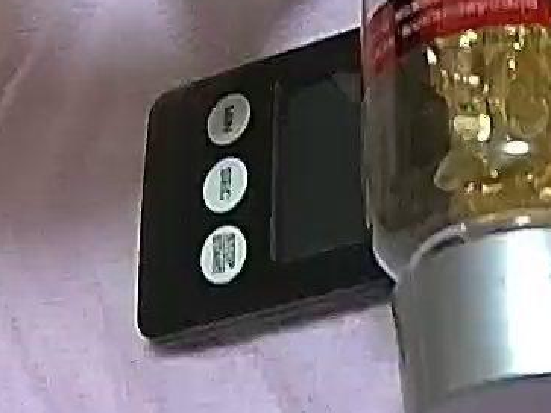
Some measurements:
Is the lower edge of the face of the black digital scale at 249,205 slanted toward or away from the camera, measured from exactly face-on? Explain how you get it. Normal (right, down, forward): (-0.51, -0.39, -0.76)
Result: Toward.
